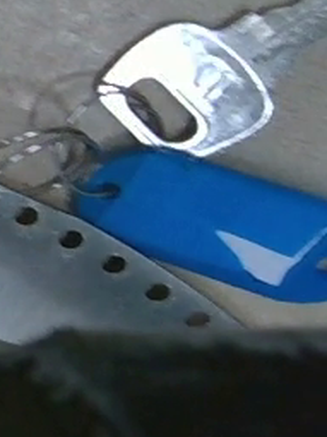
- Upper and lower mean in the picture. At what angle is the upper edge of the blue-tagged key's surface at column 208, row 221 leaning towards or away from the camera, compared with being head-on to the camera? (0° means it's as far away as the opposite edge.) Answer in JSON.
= {"direction": "towards", "degrees": 33}
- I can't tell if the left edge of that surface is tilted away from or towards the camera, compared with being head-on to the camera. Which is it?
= Towards.
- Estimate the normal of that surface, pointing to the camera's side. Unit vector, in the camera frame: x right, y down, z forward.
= x=0.29, y=0.51, z=-0.81
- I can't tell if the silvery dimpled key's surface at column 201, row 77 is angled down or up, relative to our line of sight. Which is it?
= Down.
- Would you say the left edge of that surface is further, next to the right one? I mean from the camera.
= No.
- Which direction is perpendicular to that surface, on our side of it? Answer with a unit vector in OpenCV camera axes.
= x=0.31, y=0.52, z=-0.79
